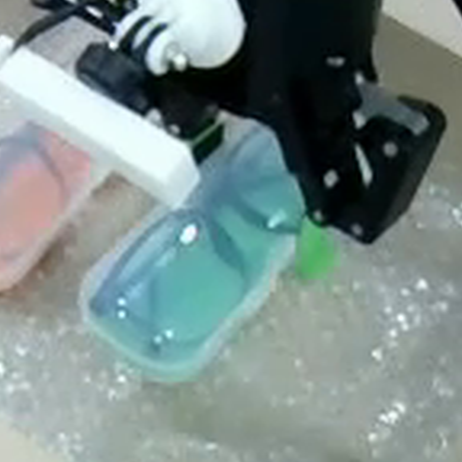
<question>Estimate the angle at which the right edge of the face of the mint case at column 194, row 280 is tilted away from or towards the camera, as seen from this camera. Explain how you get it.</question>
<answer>Normal (right, down, forward): x=0.17, y=-0.25, z=-0.95
Result: 8° away from the camera</answer>
